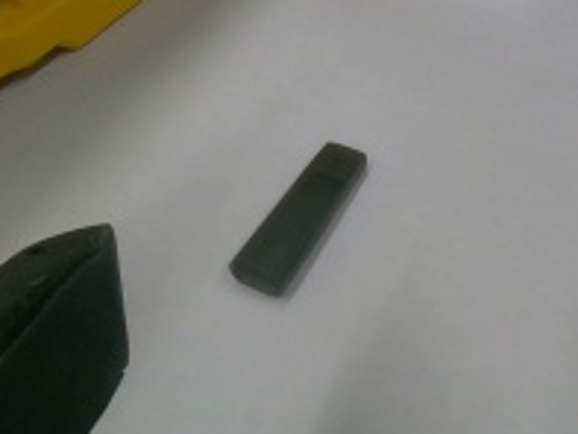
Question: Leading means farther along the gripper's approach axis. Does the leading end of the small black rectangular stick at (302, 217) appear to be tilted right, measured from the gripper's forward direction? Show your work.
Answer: Ends: upper (354, 148); lower (249, 286)
Axis, lower to upper (right, down, forward): [0.51, -0.67, 0.54]
Fingers: [0.10, -0.31, 0.94]
Result: yes

